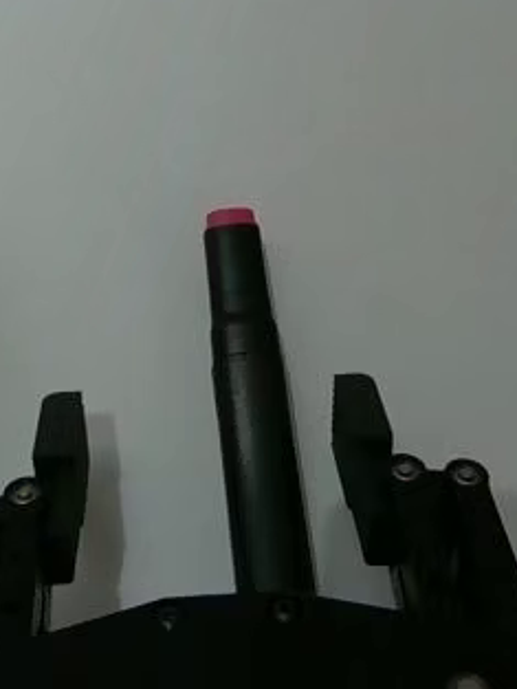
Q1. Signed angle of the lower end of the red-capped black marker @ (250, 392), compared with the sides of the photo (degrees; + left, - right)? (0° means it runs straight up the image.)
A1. -7

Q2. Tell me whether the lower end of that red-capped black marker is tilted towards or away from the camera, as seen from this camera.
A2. towards the camera

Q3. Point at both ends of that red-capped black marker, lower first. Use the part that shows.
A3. (275, 597) and (228, 208)

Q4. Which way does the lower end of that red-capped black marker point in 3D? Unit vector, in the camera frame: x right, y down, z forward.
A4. (0.12, 0.94, -0.31)

